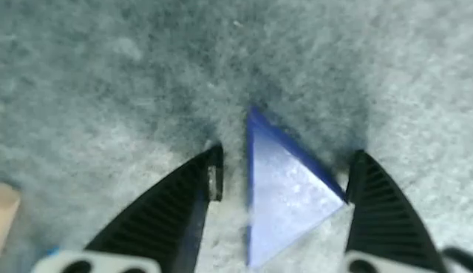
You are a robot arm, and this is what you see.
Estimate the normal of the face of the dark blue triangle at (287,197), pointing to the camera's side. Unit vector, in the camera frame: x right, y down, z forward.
[-0.12, 0.46, -0.88]
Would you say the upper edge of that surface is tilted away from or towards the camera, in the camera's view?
towards
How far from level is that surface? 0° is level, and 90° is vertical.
5°
